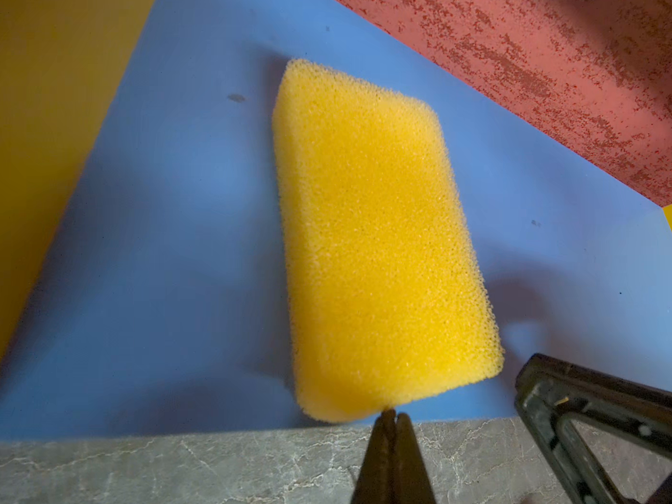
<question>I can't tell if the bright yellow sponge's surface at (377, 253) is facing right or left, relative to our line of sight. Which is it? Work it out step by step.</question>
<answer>Normal (right, down, forward): x=0.32, y=-0.37, z=-0.87
Result: Right.</answer>
